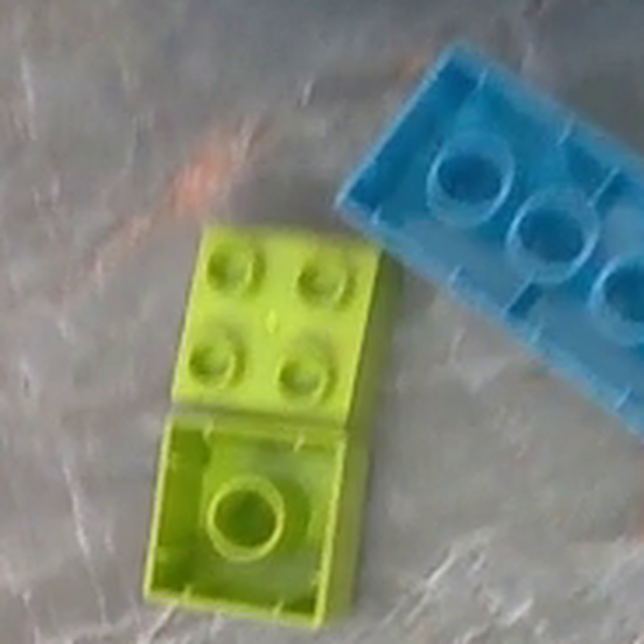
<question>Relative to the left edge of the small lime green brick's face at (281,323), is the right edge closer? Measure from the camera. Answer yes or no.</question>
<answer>yes</answer>
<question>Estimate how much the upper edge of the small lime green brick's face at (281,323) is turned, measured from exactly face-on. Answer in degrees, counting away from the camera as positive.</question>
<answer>11</answer>
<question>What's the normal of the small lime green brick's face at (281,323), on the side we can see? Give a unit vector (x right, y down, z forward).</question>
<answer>[-0.24, -0.19, -0.95]</answer>
